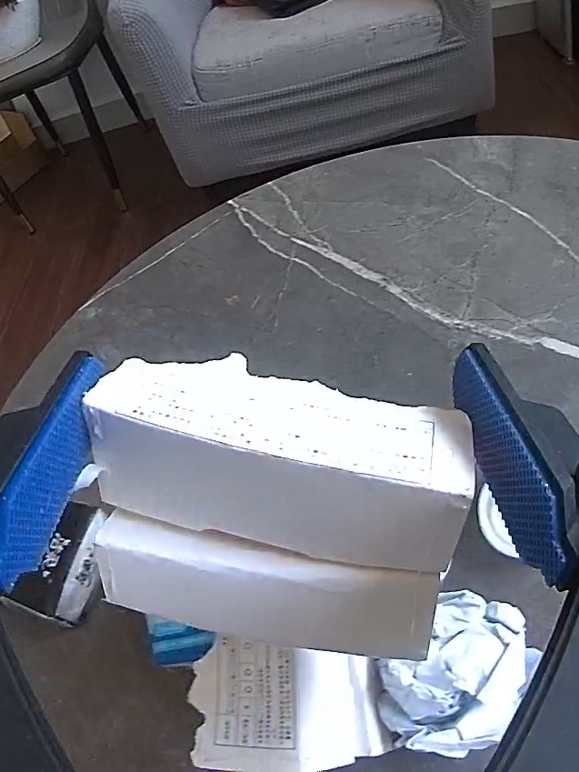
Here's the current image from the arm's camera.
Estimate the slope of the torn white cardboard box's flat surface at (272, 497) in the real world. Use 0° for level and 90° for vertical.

62 degrees

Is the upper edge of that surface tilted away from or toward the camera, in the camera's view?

Toward the camera

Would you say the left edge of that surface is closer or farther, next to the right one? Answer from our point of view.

Farther

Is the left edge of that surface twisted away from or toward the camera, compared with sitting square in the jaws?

Away from the camera

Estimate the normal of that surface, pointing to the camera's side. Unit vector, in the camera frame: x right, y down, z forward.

[-0.27, 0.49, -0.83]

